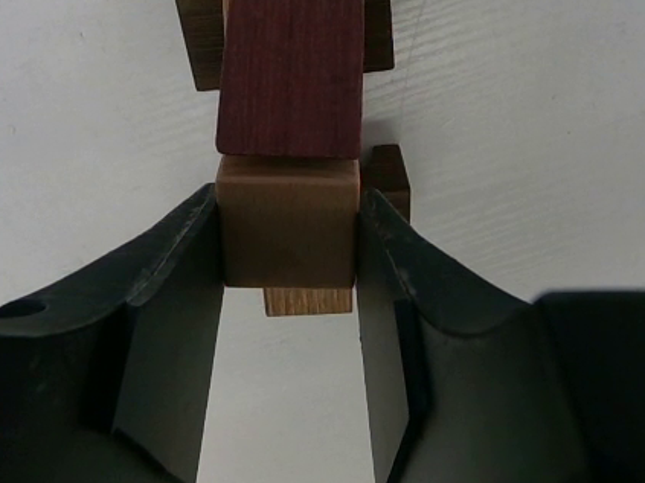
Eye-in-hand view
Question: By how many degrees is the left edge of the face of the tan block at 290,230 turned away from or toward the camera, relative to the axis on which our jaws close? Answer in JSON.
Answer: {"direction": "away", "degrees": 1}

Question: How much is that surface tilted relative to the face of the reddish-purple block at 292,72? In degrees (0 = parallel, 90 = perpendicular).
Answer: 43°

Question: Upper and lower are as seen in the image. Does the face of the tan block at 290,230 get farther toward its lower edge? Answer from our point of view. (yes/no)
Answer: Yes

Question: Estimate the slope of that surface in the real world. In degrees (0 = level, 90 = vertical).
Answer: 1°

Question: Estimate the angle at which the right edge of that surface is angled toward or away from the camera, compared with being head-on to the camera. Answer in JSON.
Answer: {"direction": "toward", "degrees": 3}

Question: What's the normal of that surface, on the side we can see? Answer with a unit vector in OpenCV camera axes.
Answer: (0.00, 0.61, -0.79)

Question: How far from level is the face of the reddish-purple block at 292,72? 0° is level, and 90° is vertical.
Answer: 44°

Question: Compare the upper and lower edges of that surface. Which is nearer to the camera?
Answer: Lower

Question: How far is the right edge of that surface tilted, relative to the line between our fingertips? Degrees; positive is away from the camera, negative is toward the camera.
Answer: 1

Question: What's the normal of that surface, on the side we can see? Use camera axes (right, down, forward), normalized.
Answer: (0.03, -0.08, -1.00)

